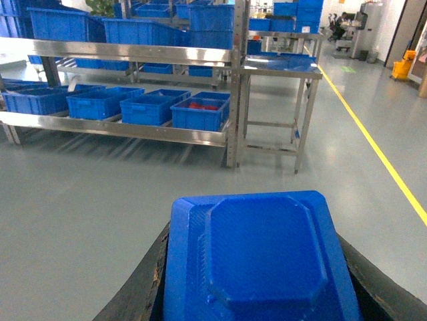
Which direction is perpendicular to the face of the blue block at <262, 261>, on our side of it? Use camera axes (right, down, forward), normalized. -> [0.02, -0.55, -0.84]
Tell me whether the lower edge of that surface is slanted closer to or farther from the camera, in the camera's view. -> closer
